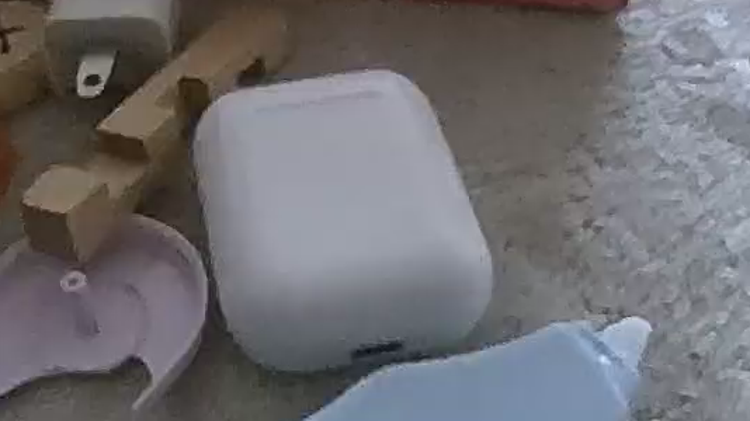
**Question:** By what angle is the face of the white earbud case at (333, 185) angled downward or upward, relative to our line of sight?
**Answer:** 42 degrees up

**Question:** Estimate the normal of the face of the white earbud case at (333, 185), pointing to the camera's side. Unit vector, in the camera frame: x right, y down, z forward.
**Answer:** x=0.03, y=-0.65, z=-0.76

